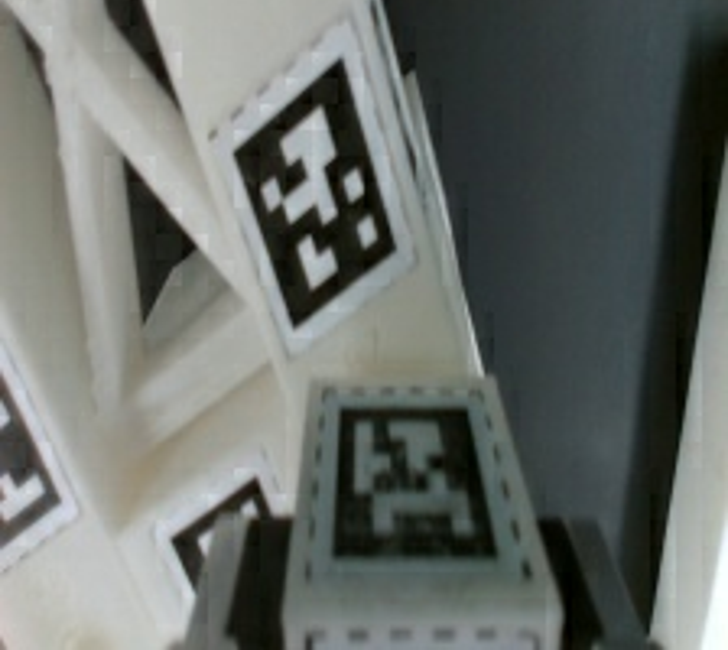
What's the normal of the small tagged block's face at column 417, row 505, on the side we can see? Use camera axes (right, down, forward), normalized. x=0.01, y=-0.90, z=-0.43
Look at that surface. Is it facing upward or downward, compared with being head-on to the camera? up
